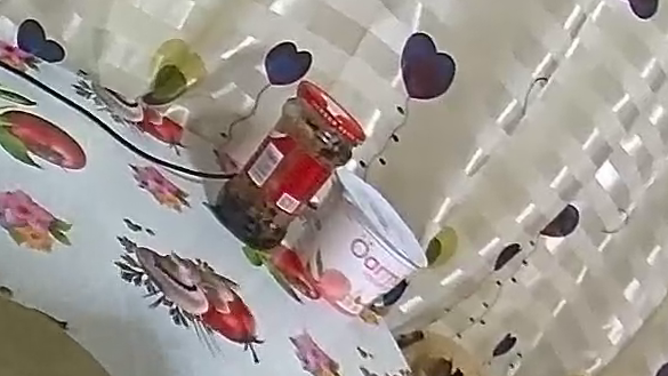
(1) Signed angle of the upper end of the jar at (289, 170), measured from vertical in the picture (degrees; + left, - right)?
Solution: -37
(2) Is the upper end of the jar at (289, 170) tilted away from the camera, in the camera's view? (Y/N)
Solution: N
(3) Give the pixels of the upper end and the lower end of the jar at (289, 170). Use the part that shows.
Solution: (338, 102) and (238, 236)
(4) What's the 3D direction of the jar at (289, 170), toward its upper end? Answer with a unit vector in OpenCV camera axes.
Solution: [0.64, -0.74, -0.22]
